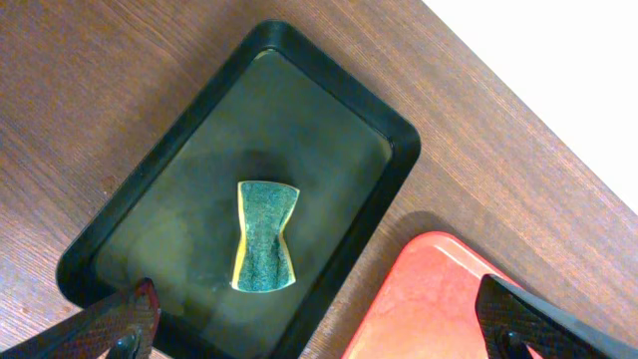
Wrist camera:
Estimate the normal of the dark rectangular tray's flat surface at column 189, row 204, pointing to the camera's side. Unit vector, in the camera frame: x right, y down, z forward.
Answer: x=0.29, y=-0.10, z=-0.95
